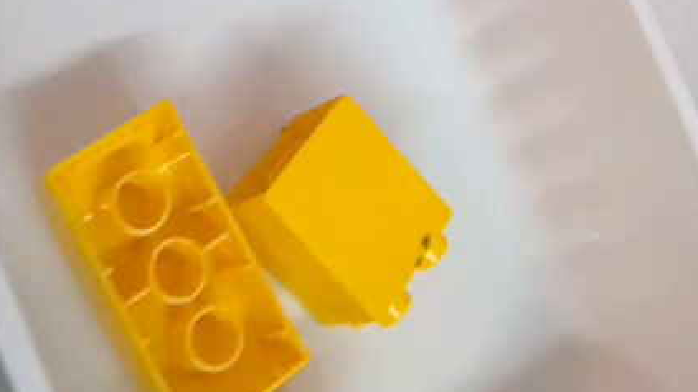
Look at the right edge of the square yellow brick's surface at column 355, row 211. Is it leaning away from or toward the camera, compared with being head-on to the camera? away
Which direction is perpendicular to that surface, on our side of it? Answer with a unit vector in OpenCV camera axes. [0.44, -0.11, -0.89]
